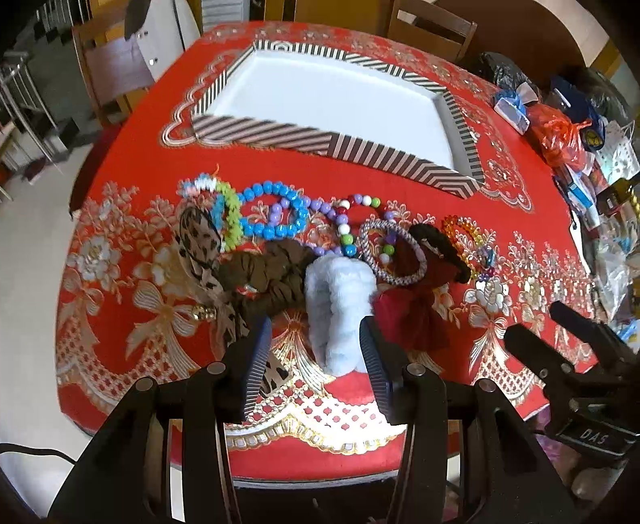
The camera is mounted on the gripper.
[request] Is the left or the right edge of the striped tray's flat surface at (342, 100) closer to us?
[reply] the left edge
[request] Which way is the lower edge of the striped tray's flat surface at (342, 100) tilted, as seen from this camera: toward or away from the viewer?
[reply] toward the viewer
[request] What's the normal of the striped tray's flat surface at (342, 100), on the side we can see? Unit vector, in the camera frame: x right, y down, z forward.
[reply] (0.17, -0.31, -0.94)
